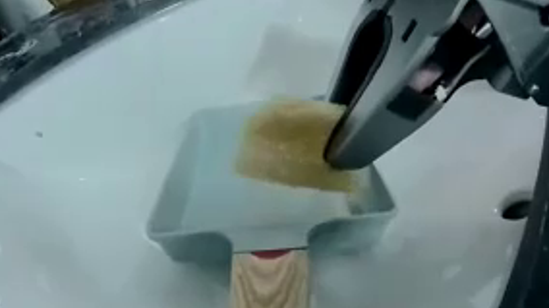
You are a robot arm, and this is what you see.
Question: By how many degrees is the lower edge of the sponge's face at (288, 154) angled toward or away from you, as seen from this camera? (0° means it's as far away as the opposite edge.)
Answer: 7 degrees away from me.

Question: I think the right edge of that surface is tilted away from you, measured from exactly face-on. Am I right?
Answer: Yes.

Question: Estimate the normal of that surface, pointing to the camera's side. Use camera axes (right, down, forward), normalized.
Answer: x=0.14, y=0.12, z=-0.98

